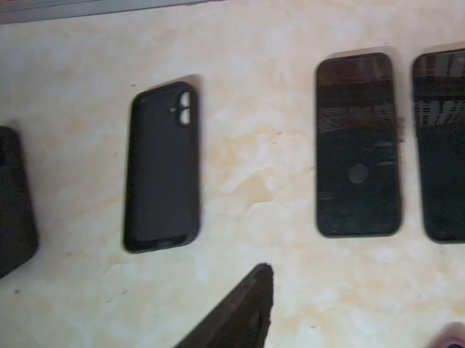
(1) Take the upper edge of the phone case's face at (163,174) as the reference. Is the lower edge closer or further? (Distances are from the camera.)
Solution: closer
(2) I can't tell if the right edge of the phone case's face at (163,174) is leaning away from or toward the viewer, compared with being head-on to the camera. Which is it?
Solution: toward
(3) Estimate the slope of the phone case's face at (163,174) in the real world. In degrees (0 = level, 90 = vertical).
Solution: 0 degrees
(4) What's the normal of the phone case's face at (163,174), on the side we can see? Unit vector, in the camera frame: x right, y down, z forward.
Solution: x=-0.60, y=-0.10, z=-0.79
